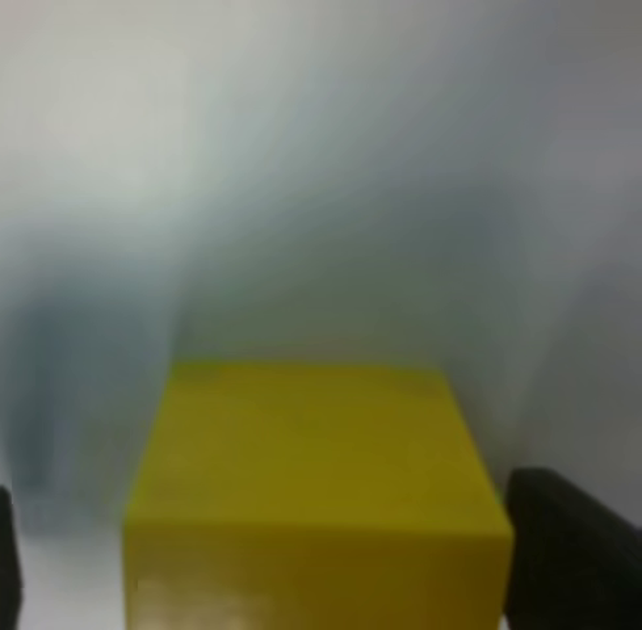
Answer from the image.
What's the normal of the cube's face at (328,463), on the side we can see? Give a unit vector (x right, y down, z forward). x=0.05, y=-0.93, z=-0.36
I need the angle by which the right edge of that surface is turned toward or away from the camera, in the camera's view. 7 degrees away
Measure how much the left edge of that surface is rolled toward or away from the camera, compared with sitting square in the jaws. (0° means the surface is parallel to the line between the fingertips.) 1 degree away
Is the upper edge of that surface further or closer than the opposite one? Further
